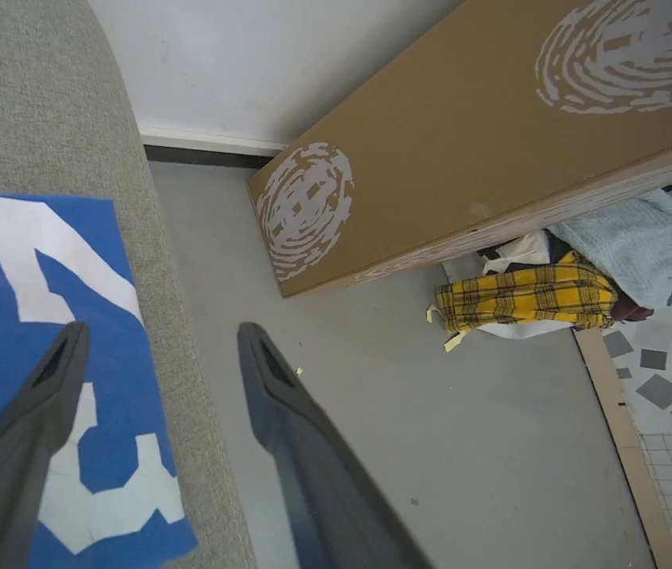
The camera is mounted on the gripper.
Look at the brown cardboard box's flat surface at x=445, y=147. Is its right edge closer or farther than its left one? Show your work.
Normal (right, down, forward): x=-0.54, y=0.14, z=-0.83
Result: Closer

